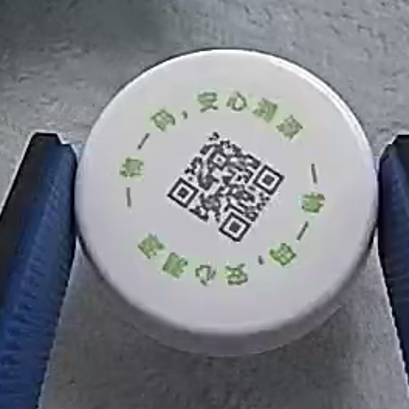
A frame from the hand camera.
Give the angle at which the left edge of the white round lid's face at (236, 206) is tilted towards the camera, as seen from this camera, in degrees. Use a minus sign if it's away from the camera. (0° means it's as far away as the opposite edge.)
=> -1
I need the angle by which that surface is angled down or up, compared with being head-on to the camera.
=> up by 12°
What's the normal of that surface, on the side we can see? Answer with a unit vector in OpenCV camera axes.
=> x=-0.04, y=-0.21, z=-0.98
